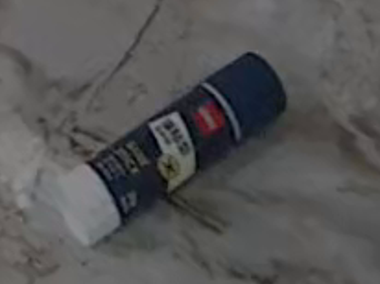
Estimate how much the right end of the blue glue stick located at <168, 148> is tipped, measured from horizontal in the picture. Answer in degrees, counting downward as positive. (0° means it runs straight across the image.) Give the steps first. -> Ends: right <277, 76>; left <60, 220>
Result: -33
